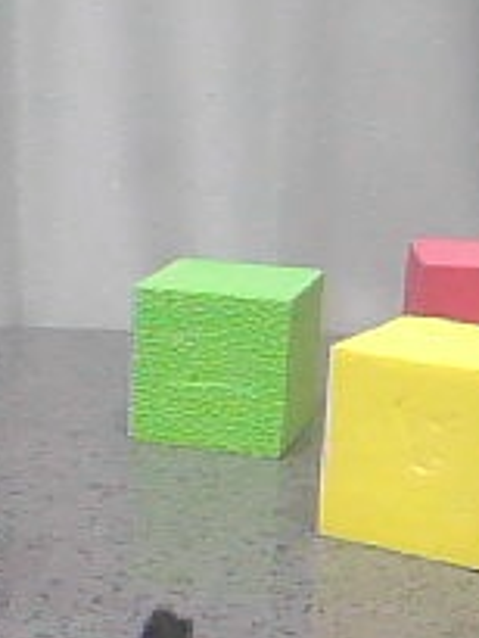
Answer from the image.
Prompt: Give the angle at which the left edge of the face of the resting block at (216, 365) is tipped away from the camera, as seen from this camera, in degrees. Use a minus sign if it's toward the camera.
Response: 16

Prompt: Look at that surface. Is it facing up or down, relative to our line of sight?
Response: Down

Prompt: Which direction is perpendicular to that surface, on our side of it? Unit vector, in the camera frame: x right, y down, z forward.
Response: [-0.25, 0.21, -0.95]

